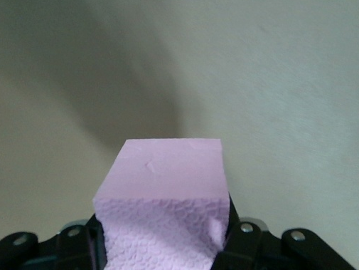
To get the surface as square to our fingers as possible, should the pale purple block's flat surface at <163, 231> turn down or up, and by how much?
turn it 5 degrees up
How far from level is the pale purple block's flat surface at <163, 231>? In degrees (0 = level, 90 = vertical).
2 degrees
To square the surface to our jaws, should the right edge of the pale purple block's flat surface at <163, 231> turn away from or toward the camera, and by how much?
turn it 3 degrees away from the camera
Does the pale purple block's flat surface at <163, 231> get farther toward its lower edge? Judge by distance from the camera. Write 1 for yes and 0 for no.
1
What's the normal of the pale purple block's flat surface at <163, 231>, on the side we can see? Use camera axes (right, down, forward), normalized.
(-0.07, 0.32, -0.95)
